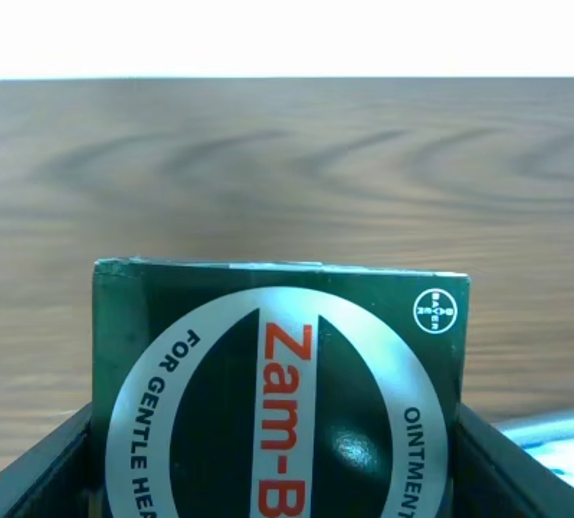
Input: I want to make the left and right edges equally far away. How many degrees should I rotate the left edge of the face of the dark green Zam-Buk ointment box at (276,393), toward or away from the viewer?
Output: Turn it away from the viewer by 5 degrees
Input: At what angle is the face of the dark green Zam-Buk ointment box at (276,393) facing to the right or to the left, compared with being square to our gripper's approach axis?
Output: Right by 3 degrees
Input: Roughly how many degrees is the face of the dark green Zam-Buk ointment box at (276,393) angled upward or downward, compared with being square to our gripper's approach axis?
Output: Up by 29 degrees
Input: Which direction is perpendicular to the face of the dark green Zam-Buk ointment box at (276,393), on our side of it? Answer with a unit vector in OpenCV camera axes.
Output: (0.10, -0.04, -0.99)
